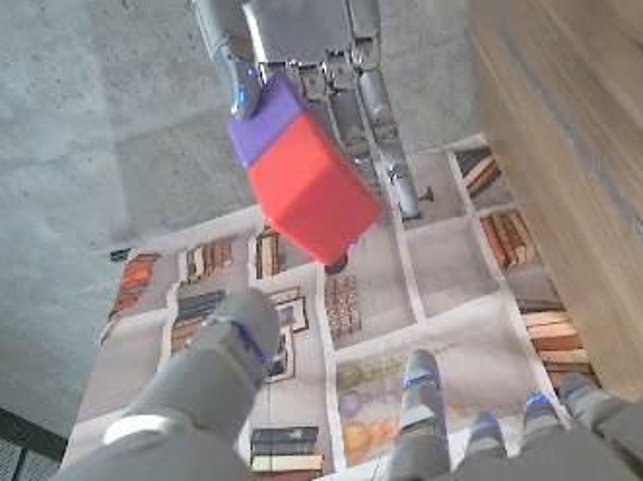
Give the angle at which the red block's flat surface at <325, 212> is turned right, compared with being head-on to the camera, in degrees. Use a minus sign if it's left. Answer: 12
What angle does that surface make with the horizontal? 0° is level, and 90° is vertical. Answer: 78 deg.
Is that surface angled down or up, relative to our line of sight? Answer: Down.
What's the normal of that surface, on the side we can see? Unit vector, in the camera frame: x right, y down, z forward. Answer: x=0.18, y=0.49, z=-0.85
